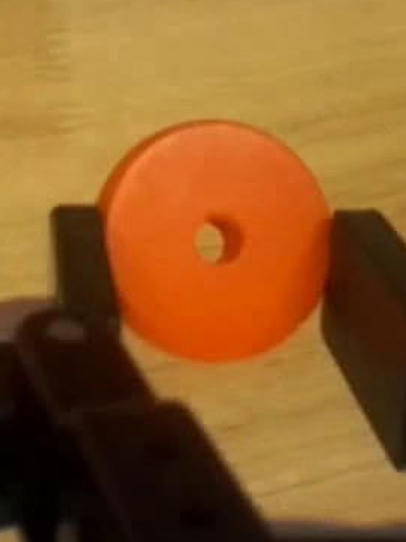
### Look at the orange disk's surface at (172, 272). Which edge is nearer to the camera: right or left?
Left.

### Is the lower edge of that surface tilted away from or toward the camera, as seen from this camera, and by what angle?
0 deg.

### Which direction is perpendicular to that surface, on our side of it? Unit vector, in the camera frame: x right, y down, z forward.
(0.25, 0.00, -0.97)

